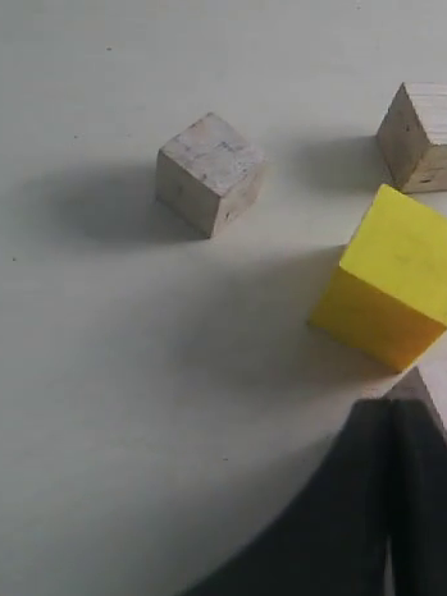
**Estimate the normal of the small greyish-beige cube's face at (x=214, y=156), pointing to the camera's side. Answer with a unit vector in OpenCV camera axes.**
[0.15, -0.45, -0.88]

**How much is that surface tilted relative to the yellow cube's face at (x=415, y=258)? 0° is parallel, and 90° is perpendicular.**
1°

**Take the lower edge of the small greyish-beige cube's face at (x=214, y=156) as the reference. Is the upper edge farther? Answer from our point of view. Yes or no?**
Yes

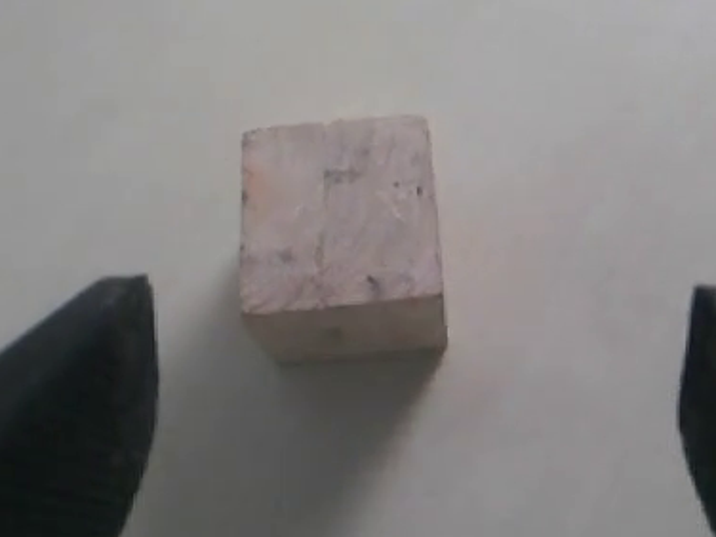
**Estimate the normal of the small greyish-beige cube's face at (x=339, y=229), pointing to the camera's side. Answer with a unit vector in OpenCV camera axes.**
[-0.10, -0.35, -0.93]

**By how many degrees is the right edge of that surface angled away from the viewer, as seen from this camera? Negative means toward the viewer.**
-7

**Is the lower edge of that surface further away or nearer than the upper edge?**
Nearer

